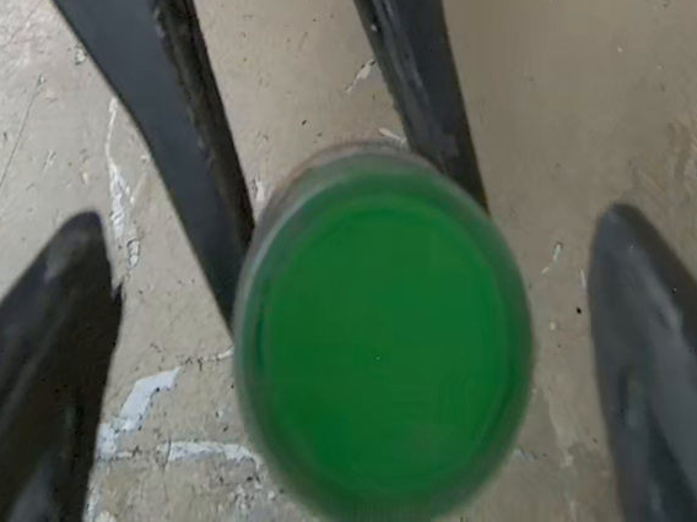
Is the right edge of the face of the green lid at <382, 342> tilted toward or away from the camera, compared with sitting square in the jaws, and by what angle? away by 2 deg
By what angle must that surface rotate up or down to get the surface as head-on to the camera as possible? turn it up by 10 deg
